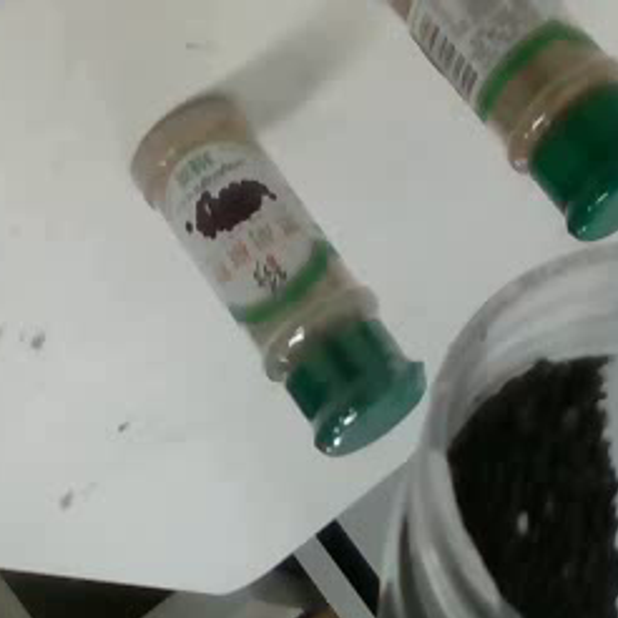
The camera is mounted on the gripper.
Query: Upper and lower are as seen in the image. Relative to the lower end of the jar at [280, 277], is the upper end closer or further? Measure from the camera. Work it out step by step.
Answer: Ends: upper [171, 112]; lower [384, 433]
Axis, lower to upper (right, down, forward): (-0.52, -0.78, 0.35)
Result: further
